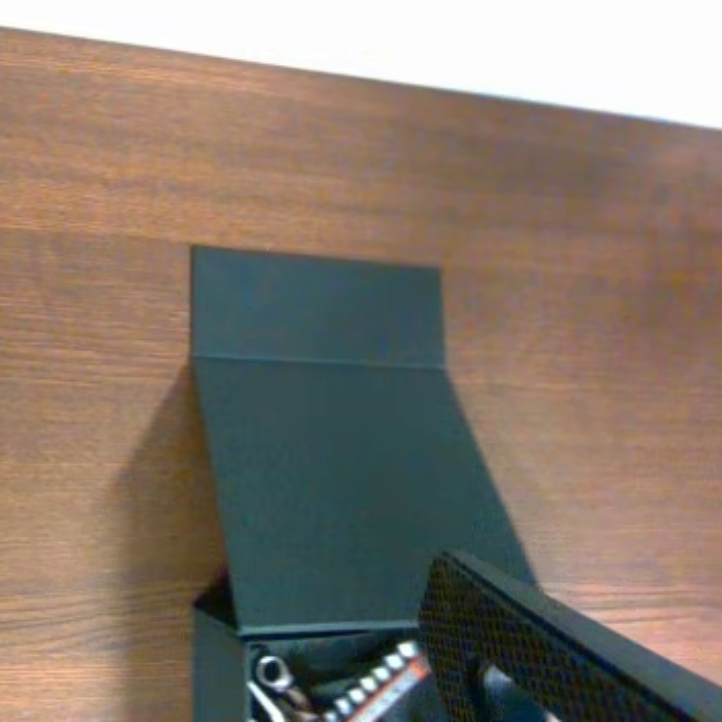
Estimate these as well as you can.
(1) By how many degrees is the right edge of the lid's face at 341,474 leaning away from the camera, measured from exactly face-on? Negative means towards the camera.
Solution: 29
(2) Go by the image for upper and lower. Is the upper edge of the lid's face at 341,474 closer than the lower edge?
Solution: No
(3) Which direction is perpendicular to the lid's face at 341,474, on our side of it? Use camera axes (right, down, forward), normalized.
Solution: x=0.45, y=-0.57, z=-0.69
